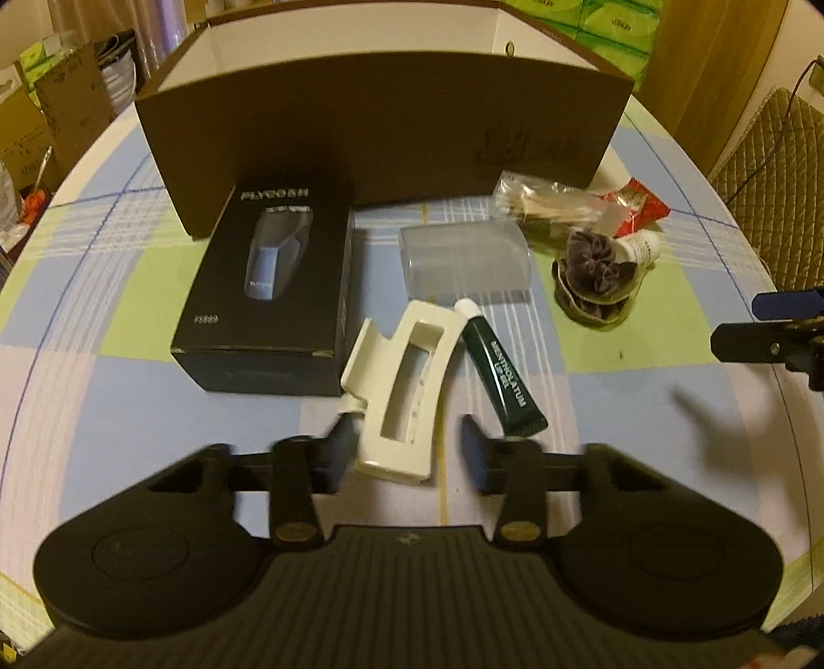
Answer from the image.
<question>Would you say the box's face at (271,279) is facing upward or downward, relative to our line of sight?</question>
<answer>Upward.</answer>
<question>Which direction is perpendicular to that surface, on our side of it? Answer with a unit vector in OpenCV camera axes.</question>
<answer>(0.07, -0.55, -0.83)</answer>
